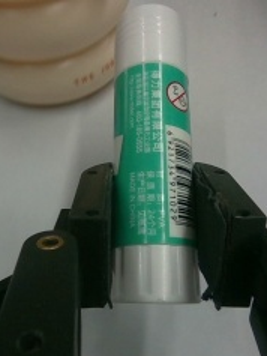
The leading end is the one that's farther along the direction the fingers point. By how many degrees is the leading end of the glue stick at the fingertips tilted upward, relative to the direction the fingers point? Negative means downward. 57
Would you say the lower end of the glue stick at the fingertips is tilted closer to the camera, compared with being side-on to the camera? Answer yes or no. Yes.
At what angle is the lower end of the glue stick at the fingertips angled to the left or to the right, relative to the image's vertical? Right by 1°.
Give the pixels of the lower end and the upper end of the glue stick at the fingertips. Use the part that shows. x=153, y=302 and x=150, y=4
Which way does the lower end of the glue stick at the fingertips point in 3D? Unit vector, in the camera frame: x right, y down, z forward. [0.00, 0.96, -0.27]
